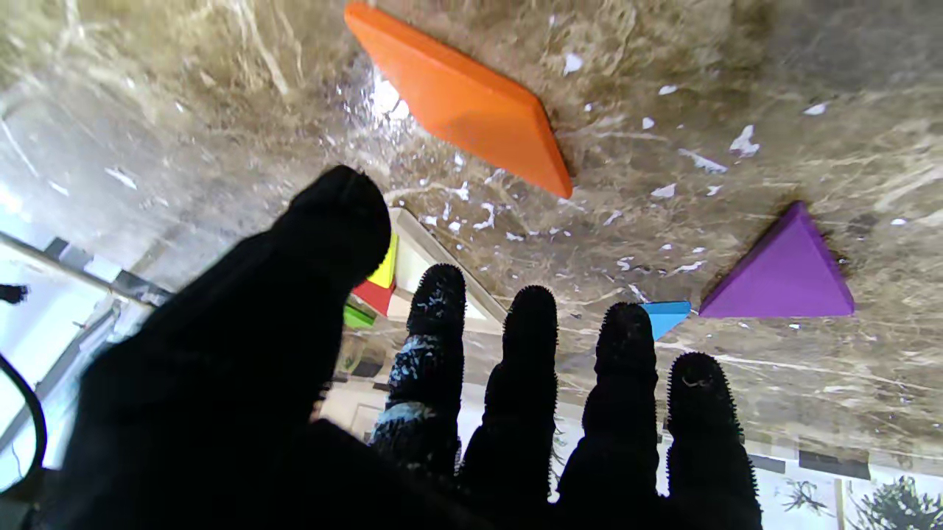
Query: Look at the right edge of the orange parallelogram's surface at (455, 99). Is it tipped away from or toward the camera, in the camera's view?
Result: toward
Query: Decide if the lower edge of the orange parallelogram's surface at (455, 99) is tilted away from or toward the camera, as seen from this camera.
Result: away
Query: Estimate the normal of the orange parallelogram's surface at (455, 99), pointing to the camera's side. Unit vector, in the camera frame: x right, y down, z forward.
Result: [-0.39, 0.84, -0.38]
